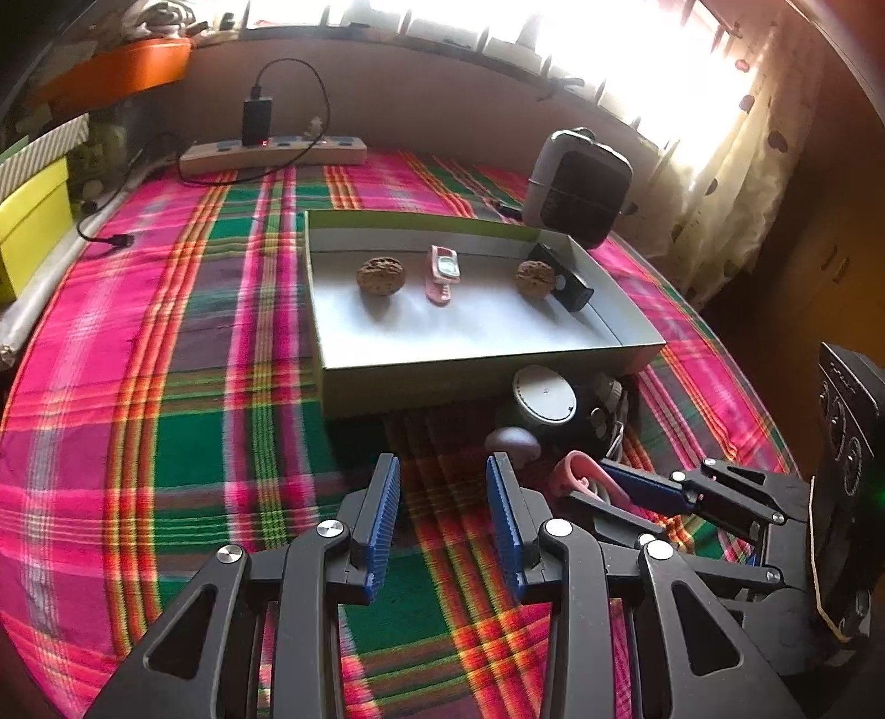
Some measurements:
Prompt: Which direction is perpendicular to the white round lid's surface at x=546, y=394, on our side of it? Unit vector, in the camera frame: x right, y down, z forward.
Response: [0.25, -0.65, -0.72]

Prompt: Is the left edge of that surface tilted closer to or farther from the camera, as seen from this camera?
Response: Closer

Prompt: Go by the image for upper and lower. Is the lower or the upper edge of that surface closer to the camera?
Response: Lower

